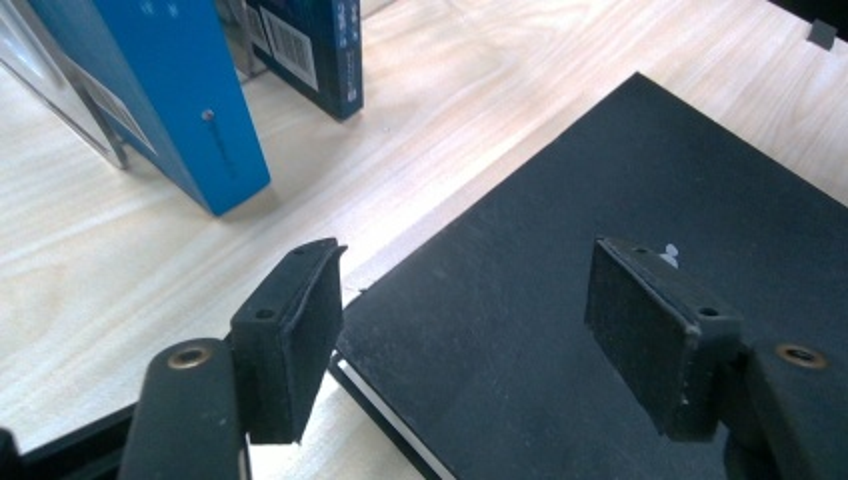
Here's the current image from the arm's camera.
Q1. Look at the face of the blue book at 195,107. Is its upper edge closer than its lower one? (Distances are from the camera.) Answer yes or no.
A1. Yes.

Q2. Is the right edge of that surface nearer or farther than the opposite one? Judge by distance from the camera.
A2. Farther.

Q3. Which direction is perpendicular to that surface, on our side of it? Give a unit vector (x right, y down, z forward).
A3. [0.68, 0.67, -0.29]

